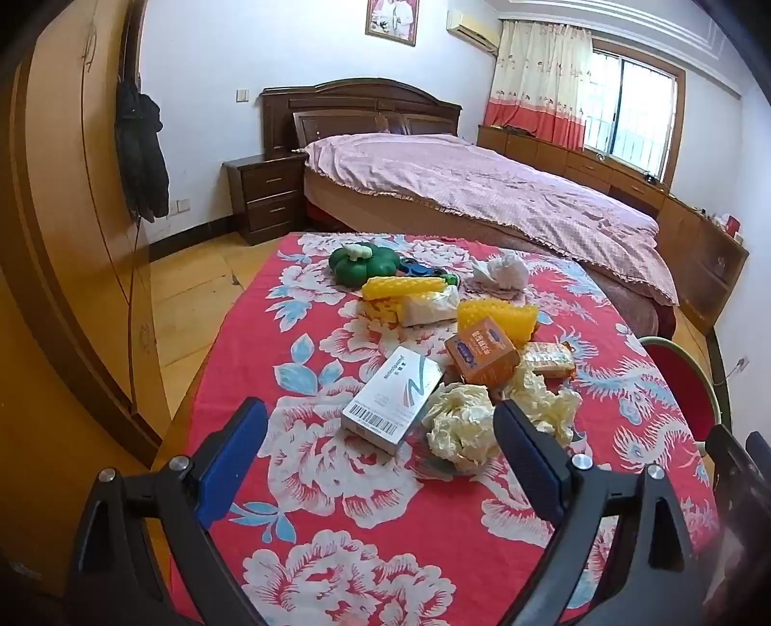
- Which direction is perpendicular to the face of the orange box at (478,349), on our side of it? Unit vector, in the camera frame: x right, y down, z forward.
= (-0.43, -0.59, -0.68)
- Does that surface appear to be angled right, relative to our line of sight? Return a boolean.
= false
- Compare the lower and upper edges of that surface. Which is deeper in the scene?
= upper
